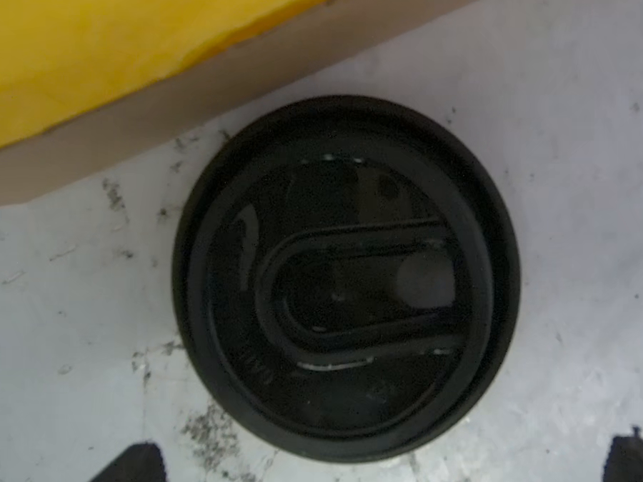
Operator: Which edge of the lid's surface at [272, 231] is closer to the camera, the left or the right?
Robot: right
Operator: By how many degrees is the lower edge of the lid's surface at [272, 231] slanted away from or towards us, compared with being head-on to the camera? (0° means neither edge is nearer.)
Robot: away by 3°
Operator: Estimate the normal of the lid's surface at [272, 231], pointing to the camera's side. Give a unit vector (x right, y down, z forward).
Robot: (-0.11, 0.08, -0.99)
